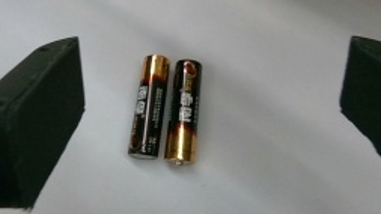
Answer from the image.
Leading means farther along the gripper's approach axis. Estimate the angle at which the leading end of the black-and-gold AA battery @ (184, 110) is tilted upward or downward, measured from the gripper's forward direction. Up by 45 deg
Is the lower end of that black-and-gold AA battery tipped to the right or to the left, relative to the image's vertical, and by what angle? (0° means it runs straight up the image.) Left by 5 deg
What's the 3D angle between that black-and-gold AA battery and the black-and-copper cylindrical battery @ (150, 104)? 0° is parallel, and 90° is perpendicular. 1 deg
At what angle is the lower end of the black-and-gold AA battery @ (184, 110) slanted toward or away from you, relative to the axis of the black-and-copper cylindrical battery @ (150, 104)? 0 deg
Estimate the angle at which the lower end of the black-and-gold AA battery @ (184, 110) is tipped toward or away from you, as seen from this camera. Toward by 15 deg
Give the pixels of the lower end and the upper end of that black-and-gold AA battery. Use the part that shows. (180, 165) and (188, 59)
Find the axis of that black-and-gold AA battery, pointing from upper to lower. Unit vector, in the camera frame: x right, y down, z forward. x=-0.08, y=0.96, z=-0.26
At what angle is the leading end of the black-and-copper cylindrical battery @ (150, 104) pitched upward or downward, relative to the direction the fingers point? Up by 46 deg
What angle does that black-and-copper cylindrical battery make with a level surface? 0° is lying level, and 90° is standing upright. 3 deg
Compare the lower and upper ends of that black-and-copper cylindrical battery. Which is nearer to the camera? Lower
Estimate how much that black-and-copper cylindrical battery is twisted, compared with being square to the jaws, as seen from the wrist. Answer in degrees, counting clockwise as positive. 8
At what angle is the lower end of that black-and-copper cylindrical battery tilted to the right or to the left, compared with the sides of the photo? Left by 9 deg
